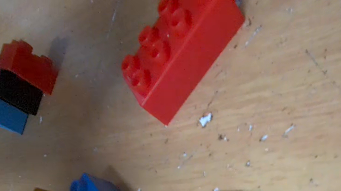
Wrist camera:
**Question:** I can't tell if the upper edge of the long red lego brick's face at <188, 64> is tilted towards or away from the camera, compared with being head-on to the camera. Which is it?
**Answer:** Towards.

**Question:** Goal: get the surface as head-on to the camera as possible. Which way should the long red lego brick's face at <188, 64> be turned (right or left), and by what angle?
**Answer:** Turn it 23° left.

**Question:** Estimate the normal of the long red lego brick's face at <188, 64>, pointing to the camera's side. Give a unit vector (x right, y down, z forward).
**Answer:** [0.33, 0.41, -0.85]

